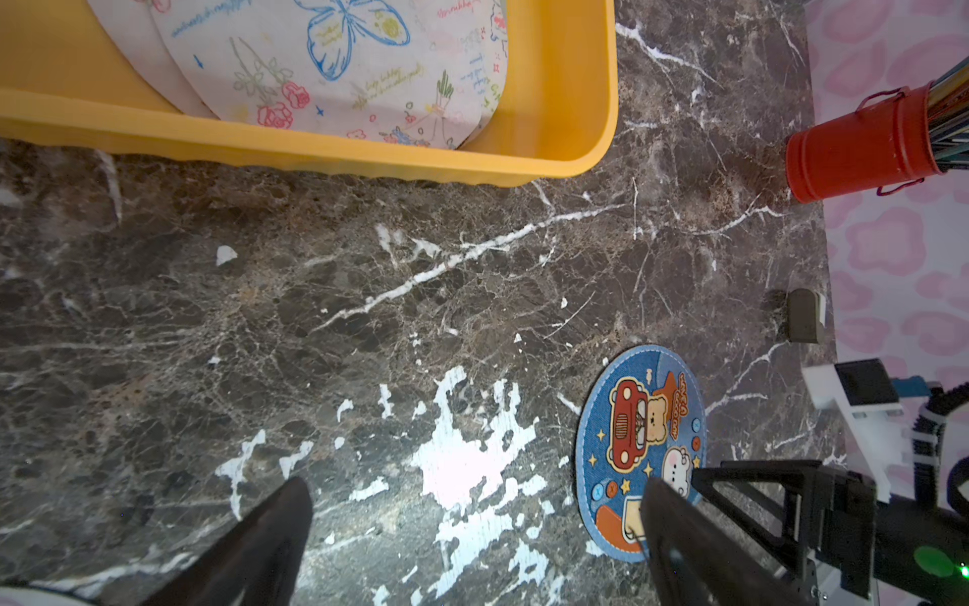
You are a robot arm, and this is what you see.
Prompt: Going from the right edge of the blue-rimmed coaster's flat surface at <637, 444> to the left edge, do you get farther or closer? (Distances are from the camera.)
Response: closer

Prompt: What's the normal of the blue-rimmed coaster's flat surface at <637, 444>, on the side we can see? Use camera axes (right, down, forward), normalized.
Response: (0.47, -0.03, -0.88)

